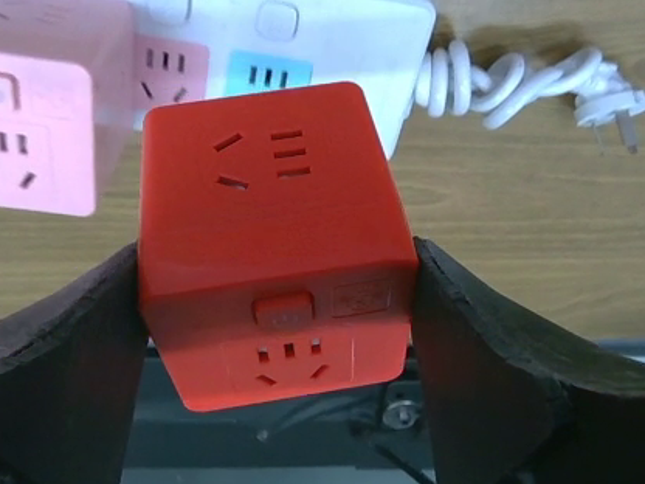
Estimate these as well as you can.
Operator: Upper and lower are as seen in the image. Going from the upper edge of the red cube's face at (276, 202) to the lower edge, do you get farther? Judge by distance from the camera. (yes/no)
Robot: no
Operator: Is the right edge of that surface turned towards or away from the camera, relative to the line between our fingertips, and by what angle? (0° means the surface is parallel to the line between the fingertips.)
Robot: towards by 2°
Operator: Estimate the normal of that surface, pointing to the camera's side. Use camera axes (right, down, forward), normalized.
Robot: [-0.03, -0.58, -0.81]
